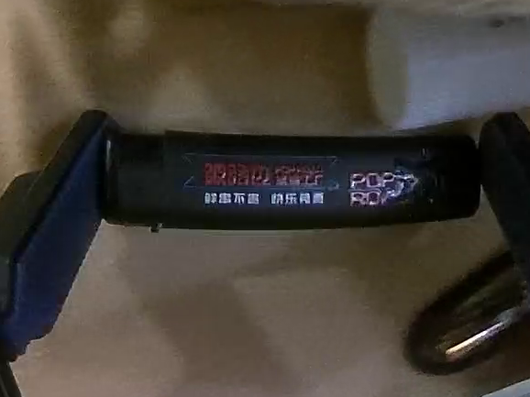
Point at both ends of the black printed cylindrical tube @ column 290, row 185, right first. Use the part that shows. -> column 481, row 173 and column 100, row 180
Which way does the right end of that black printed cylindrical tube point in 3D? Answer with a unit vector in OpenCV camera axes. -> (1.00, -0.02, 0.09)
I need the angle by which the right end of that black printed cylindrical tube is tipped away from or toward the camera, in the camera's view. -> 8 deg away
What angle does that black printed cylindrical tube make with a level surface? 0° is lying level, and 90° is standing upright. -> 3 deg
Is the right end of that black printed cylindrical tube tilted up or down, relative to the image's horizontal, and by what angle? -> 1 deg up
